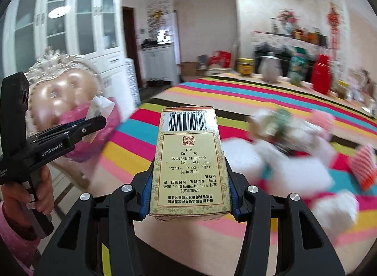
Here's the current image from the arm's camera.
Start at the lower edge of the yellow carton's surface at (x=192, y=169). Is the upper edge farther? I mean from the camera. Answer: Yes.
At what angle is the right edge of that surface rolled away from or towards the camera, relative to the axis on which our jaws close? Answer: 4° towards the camera.
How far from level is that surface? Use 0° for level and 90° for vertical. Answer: 15°.
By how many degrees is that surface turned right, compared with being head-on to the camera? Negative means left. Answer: -3
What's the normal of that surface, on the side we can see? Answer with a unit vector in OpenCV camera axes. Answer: [-0.07, -0.61, -0.79]
